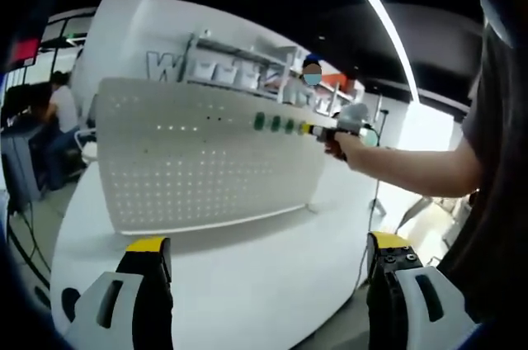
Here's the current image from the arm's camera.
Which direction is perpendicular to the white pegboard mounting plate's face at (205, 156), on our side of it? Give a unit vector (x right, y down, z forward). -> x=0.54, y=0.45, z=-0.71
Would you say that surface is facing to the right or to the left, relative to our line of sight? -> Right
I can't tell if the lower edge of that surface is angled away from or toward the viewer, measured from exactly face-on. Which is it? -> Away
